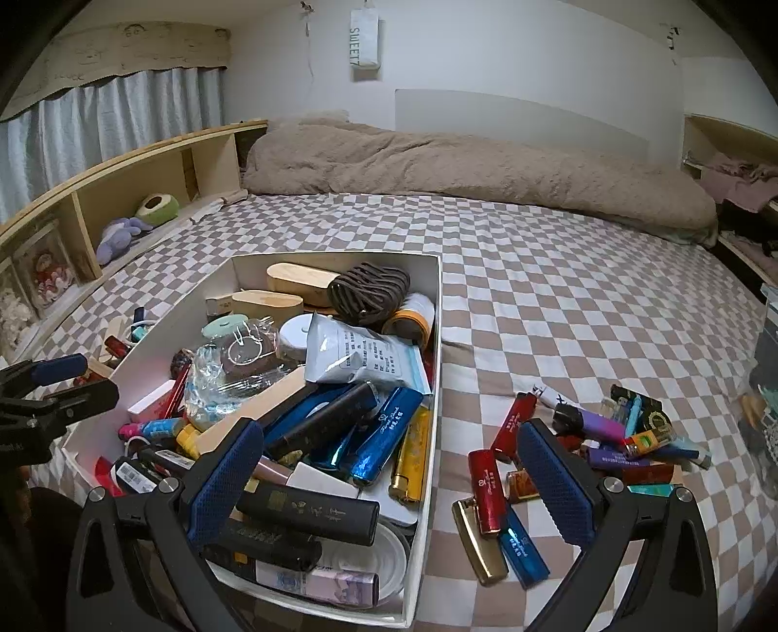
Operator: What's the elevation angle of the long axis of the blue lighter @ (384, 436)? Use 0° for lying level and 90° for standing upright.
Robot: 5 degrees
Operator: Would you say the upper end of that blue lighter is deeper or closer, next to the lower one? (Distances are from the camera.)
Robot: deeper
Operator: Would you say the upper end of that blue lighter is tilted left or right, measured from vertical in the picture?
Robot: right
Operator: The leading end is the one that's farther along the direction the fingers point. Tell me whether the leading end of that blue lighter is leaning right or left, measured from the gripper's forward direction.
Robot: right
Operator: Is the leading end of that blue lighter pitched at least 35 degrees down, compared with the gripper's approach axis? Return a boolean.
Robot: false
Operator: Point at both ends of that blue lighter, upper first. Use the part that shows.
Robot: (411, 388) and (356, 484)
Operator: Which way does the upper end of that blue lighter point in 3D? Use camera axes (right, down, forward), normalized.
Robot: x=0.40, y=-0.48, z=0.78
